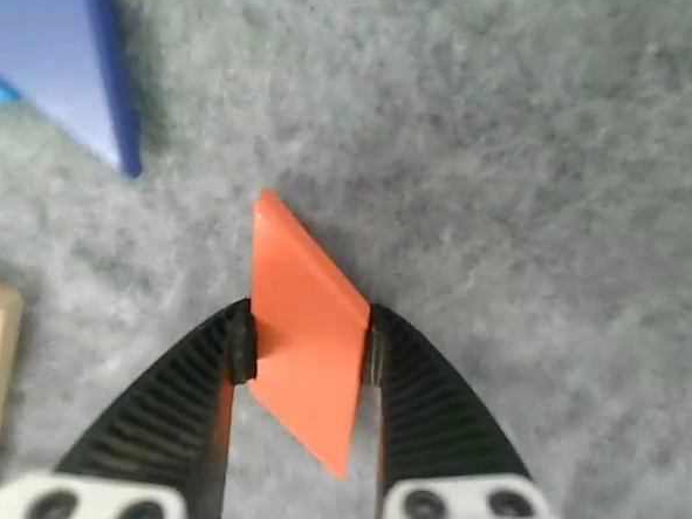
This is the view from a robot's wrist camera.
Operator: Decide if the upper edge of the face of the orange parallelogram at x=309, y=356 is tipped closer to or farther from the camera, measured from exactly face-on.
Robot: Closer.
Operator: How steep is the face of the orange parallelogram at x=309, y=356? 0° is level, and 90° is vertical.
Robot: 12 degrees.
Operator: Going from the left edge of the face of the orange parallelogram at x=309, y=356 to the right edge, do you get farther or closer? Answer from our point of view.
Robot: Closer.
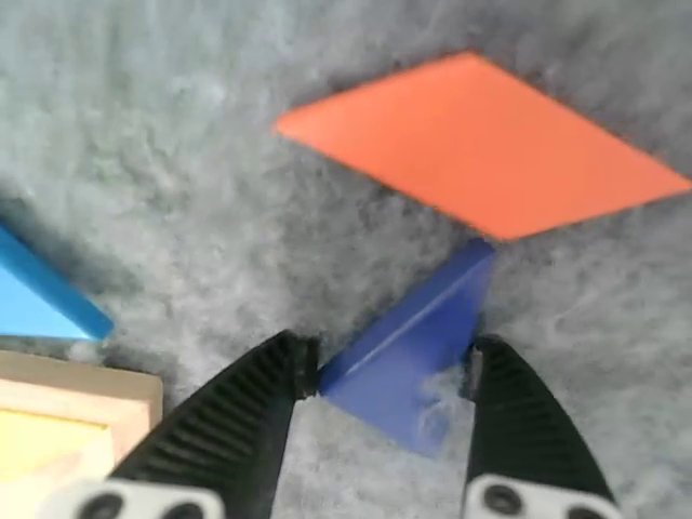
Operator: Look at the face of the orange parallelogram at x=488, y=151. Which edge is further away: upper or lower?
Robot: The lower edge.
